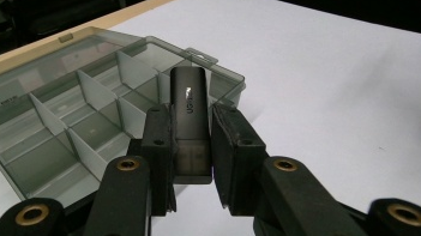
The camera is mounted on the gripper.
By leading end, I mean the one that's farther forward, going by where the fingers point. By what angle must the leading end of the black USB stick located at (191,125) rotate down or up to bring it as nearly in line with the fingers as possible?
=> Turn it down by 44°
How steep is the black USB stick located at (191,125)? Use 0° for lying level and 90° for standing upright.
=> 17°
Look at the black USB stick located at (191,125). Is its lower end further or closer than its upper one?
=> Closer
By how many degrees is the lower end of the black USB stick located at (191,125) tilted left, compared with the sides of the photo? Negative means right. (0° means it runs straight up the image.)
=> -4
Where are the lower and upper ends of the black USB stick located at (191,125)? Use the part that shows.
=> (195,184) and (186,66)
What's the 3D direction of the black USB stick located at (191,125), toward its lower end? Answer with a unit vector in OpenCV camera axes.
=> (0.10, 0.86, -0.49)
